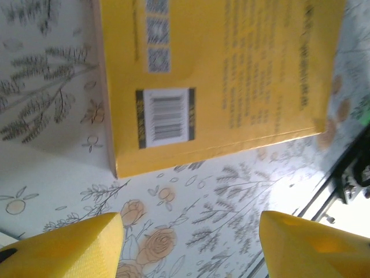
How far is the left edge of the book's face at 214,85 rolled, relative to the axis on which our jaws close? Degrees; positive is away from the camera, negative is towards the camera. -30
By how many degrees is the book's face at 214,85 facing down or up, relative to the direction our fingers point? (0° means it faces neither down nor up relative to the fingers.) 11° up.
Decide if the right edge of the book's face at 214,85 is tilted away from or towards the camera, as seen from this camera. Away from the camera.
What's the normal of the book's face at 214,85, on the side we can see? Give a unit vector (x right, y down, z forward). x=0.49, y=0.22, z=-0.84
